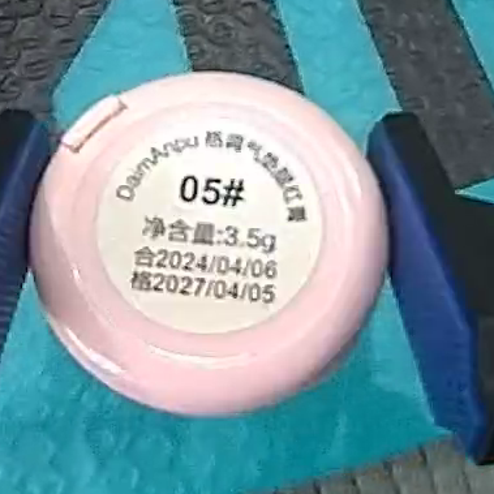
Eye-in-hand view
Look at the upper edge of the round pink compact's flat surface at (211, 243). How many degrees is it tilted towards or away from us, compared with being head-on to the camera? 7 degrees away
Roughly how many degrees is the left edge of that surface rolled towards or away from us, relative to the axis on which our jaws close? 1 degree towards
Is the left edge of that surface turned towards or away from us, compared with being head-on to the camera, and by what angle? 1 degree towards
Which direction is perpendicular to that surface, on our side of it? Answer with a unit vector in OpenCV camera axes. (0.07, -0.12, -0.99)
